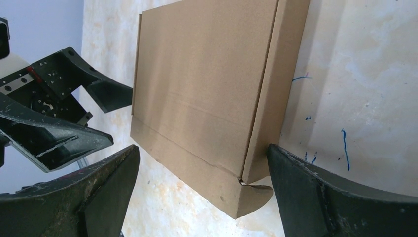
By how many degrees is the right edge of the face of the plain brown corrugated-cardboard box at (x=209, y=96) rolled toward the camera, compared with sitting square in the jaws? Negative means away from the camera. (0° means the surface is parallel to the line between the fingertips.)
48
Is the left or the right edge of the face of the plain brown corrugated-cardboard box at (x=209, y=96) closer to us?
Right
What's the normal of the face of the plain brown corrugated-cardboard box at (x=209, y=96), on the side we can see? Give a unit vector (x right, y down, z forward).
[-0.74, 0.00, -0.67]
